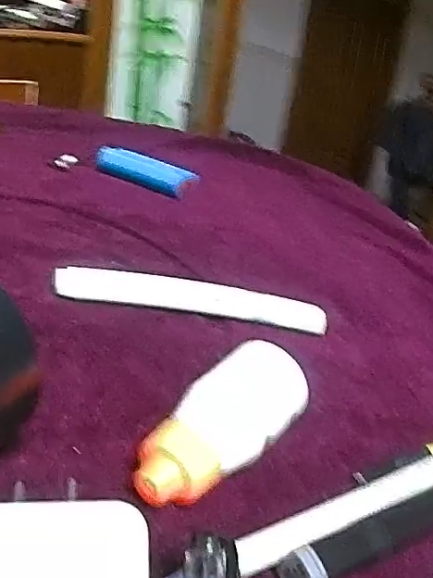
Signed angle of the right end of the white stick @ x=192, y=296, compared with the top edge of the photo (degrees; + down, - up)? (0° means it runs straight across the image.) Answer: 10
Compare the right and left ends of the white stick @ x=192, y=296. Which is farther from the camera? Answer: the right end
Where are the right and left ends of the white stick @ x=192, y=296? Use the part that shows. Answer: x=327, y=325 and x=54, y=279
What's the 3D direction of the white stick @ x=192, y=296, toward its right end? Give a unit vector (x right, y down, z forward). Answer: [0.91, 0.13, 0.40]
